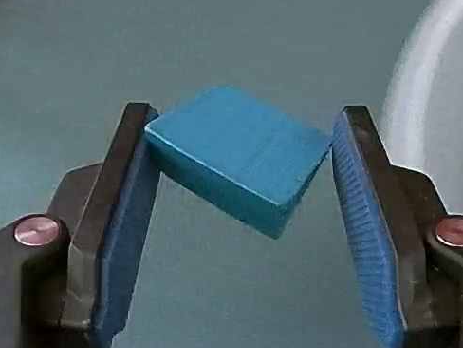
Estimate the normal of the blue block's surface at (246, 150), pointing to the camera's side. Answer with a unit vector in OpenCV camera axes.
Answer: x=0.04, y=-0.60, z=-0.80
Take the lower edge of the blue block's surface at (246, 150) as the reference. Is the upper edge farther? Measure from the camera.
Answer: yes
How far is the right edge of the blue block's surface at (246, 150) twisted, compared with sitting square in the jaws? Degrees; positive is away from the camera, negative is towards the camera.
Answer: 3
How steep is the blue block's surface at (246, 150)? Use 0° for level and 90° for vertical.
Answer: 14 degrees
